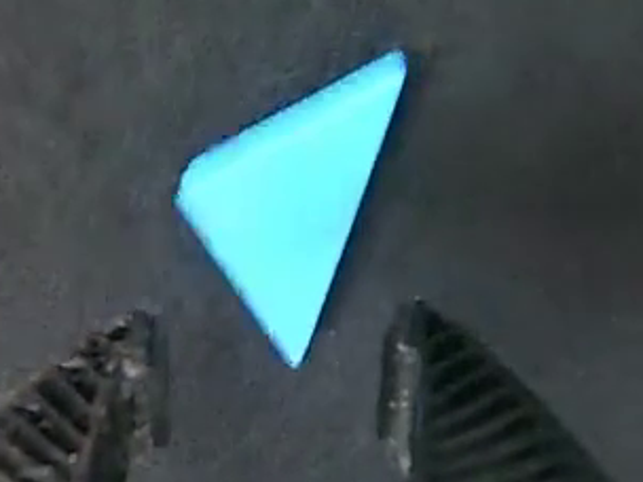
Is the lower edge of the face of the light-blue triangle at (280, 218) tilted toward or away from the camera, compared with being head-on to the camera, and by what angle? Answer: 28 degrees away
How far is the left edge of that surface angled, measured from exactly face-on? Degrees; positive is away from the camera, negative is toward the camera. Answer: 0
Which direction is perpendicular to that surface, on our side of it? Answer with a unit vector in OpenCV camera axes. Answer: x=0.04, y=0.50, z=-0.87
